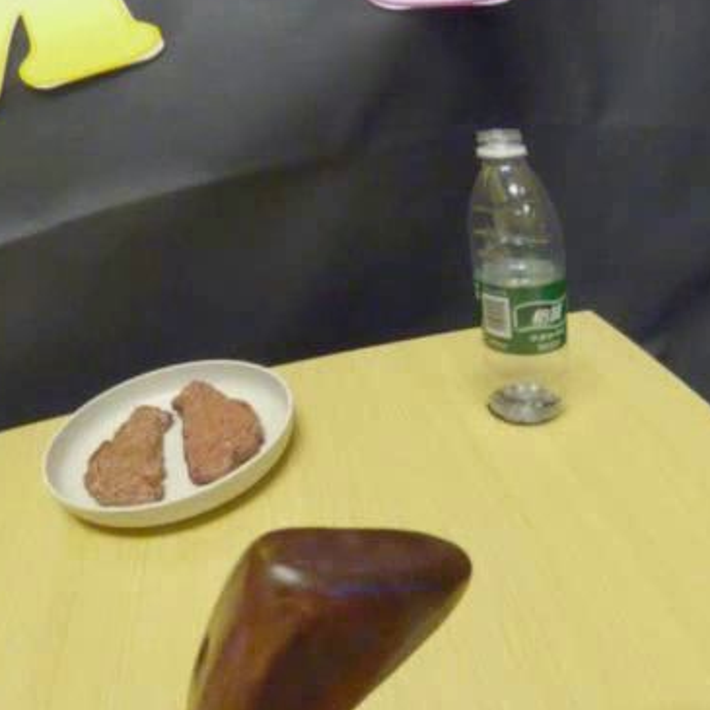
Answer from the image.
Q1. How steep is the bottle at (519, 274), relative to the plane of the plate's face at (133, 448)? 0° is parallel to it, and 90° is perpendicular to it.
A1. 76°.

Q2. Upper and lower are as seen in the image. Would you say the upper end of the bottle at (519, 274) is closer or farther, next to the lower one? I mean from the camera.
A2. Closer.

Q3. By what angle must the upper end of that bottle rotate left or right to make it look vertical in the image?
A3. Turn it 6° right.

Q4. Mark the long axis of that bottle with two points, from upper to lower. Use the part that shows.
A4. (495, 128) and (527, 423)

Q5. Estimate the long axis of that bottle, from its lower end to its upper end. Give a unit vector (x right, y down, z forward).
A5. [-0.13, -0.95, -0.29]

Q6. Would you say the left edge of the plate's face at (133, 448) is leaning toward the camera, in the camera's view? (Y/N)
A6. N

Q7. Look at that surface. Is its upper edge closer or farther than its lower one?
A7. Farther.

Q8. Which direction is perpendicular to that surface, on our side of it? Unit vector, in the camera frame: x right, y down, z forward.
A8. [-0.19, -0.84, -0.51]

